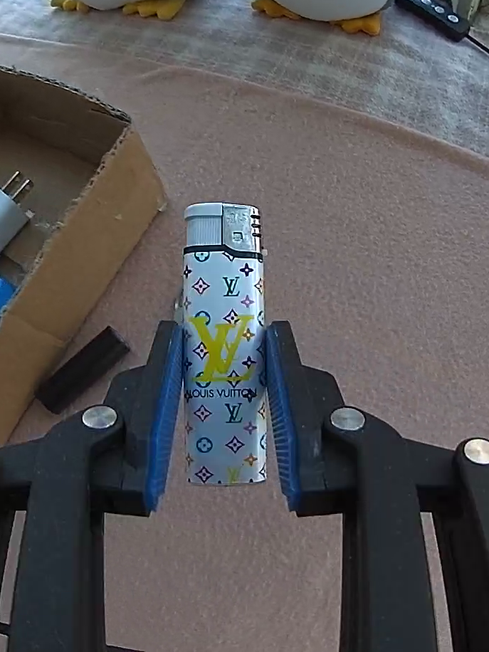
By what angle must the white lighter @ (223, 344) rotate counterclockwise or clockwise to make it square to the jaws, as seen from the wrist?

turn it 3° clockwise

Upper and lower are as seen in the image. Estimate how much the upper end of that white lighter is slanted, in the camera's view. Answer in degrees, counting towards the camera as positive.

-1

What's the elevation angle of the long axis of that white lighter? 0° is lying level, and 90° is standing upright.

13°

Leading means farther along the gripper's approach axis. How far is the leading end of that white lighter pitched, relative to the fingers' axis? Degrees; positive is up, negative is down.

59

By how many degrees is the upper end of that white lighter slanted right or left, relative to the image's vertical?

2° left

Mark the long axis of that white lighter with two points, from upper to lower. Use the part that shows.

(218, 202) and (229, 484)

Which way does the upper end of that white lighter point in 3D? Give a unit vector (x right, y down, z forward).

(-0.05, -1.00, 0.05)

